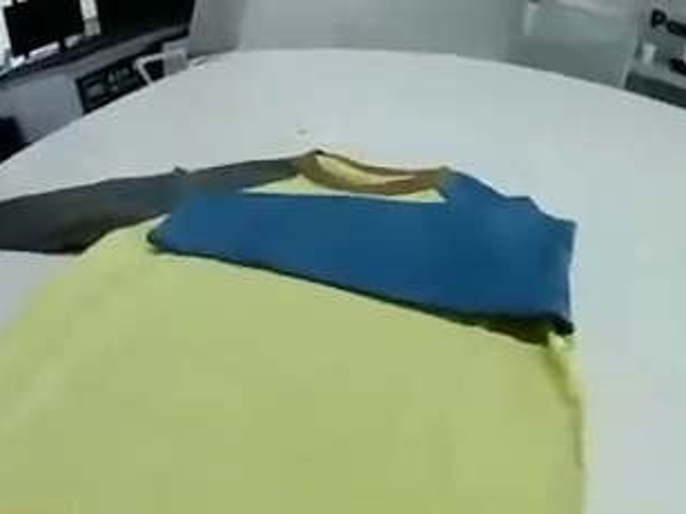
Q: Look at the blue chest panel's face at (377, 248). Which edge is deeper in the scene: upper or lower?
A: Upper
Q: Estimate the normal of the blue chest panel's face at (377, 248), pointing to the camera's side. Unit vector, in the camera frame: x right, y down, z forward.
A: [-0.03, -0.82, -0.57]
